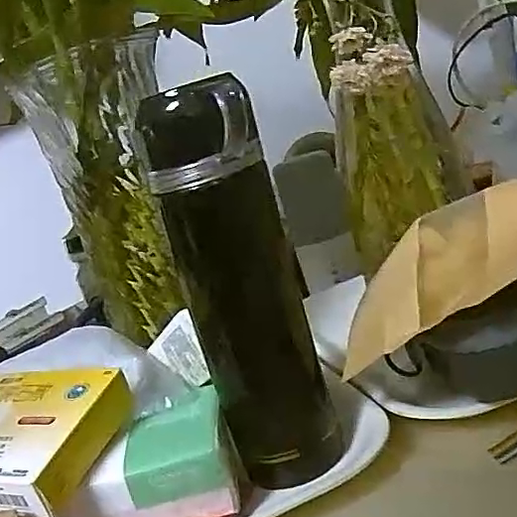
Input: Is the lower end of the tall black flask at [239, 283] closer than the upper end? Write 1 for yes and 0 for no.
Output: 0
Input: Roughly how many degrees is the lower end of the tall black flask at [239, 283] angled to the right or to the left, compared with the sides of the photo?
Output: to the right by 15 degrees
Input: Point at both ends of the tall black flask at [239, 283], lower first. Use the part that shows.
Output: [299, 484] and [189, 83]
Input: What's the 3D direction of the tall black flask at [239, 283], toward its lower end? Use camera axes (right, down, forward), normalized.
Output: (0.26, 0.94, 0.24)
